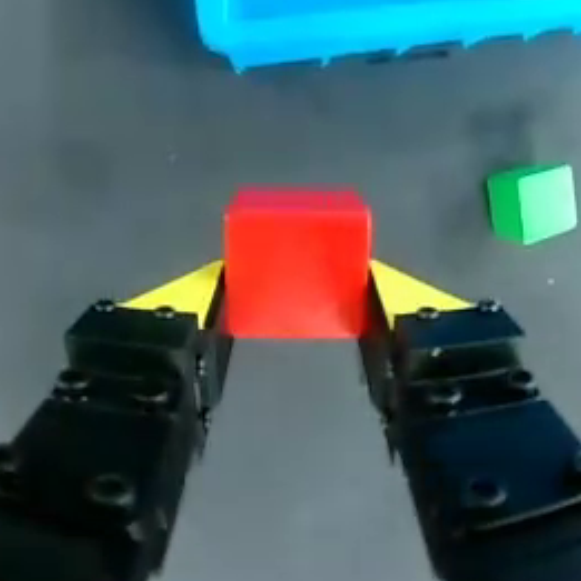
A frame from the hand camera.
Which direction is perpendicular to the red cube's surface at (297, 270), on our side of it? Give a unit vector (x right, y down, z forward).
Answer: x=0.00, y=0.33, z=-0.94
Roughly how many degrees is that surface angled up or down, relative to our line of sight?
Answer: down by 17 degrees
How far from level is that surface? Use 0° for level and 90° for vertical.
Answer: 5 degrees
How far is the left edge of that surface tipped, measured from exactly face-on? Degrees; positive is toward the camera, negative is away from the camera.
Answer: 1
